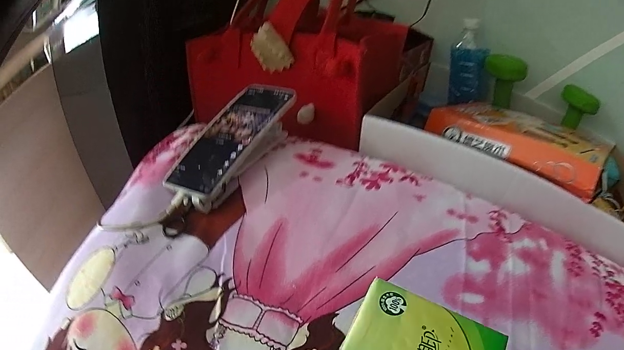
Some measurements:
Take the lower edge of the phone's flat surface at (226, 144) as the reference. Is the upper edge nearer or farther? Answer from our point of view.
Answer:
Farther
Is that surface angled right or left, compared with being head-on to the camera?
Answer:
Left
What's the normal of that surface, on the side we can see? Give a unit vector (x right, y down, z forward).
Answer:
[-0.12, -0.64, -0.76]
